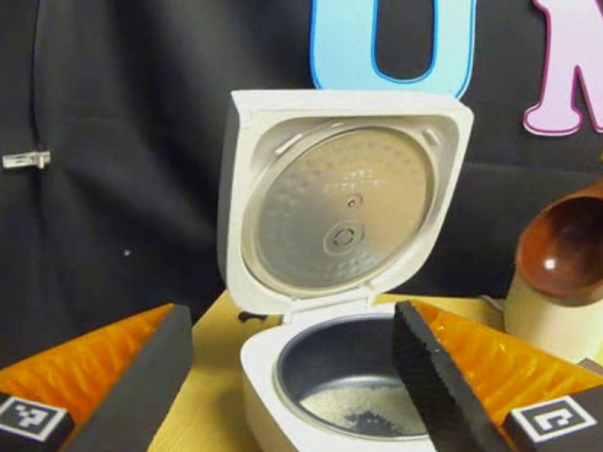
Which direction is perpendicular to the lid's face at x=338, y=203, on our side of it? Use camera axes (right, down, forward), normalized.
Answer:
(0.42, 0.55, -0.72)
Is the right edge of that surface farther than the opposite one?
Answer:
Yes.
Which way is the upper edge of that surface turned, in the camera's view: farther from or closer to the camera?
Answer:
Closer.
